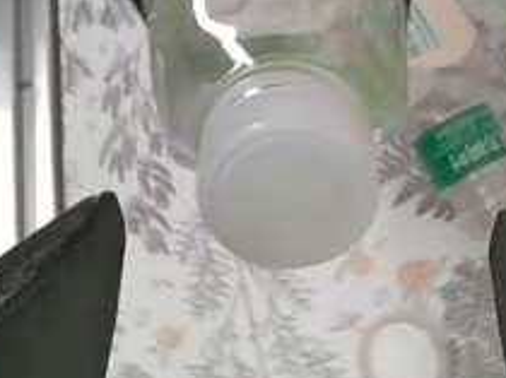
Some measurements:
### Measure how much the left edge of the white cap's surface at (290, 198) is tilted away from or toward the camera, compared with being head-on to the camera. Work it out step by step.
Normal (right, down, forward): [0.00, 0.51, -0.86]
Result: 2 degrees toward

